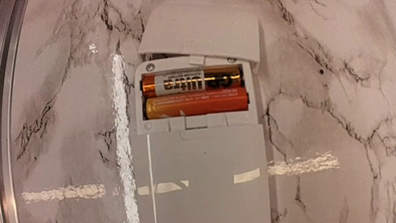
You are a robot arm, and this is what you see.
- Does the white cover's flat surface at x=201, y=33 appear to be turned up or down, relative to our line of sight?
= up
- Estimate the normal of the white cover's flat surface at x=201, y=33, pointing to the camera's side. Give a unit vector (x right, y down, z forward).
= (-0.04, -0.44, -0.90)
